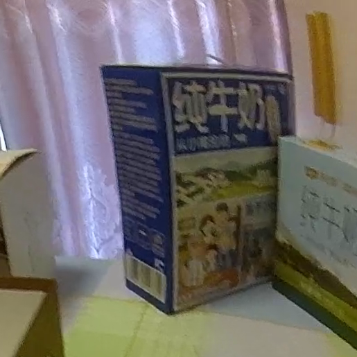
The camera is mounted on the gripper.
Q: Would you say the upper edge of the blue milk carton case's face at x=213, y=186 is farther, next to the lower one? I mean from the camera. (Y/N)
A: N
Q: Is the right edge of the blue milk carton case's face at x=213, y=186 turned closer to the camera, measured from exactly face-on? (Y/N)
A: N
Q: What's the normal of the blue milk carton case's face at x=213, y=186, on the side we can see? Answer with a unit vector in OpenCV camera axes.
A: (0.67, 0.21, -0.72)
